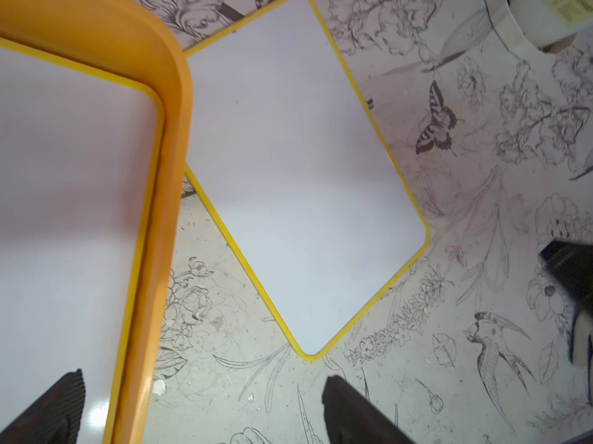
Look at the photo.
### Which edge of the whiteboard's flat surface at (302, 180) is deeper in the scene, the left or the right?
right

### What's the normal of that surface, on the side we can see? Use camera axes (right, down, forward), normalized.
[0.56, -0.07, -0.83]

